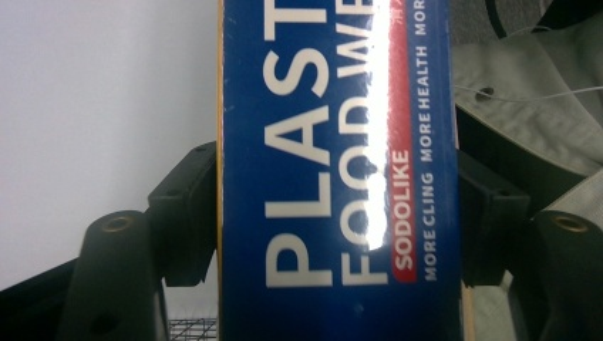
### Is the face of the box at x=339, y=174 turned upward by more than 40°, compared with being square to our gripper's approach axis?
no

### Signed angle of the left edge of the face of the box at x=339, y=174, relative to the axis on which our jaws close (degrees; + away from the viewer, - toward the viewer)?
-2

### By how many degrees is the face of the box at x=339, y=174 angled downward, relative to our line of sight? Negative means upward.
-5

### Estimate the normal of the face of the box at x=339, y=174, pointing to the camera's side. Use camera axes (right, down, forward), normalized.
[0.03, -0.09, -1.00]

